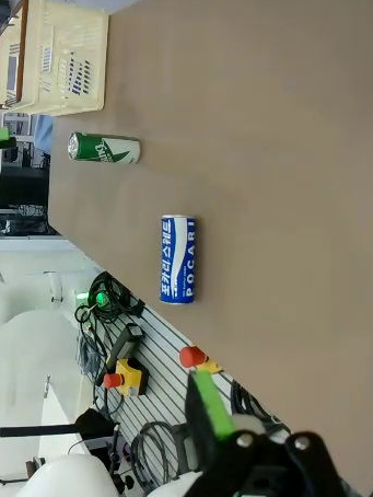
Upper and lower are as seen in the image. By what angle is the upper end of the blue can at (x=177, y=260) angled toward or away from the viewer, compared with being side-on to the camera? toward the viewer by 4 degrees
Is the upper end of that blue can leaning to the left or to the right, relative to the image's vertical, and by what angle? to the right by 3 degrees
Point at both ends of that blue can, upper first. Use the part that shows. (x=179, y=216) and (x=175, y=304)
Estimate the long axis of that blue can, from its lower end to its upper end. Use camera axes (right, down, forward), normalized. x=0.05, y=-1.00, z=-0.03
